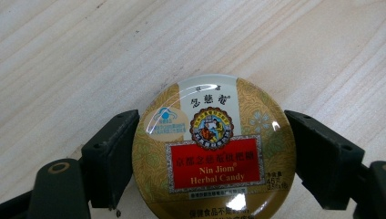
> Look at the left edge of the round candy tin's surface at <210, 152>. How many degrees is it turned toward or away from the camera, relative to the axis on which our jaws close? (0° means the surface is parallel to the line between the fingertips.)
0°
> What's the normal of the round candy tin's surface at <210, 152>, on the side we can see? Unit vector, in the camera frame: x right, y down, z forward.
[0.00, -0.05, -1.00]
